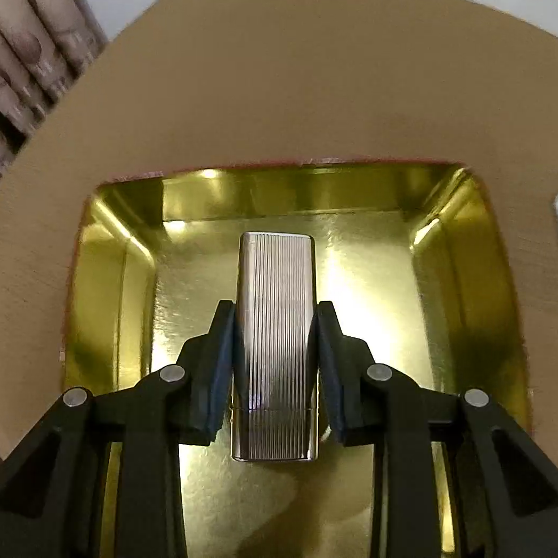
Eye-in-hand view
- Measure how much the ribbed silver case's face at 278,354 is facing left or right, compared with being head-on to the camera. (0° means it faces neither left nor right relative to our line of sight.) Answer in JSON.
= {"direction": "right", "degrees": 2}
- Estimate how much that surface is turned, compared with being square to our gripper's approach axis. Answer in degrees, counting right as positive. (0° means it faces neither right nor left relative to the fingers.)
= 1
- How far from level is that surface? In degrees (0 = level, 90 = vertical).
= 7°
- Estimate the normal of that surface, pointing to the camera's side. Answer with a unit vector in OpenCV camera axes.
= (0.03, -0.26, -0.97)
